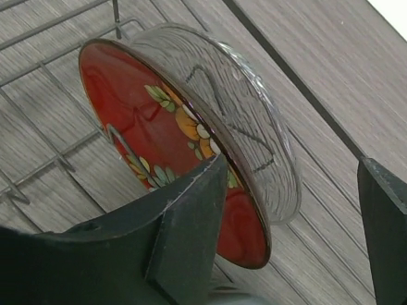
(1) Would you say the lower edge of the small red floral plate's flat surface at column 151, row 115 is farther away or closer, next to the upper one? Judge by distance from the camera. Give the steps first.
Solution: Normal (right, down, forward): x=-0.65, y=0.65, z=-0.39
Result: Farther away.
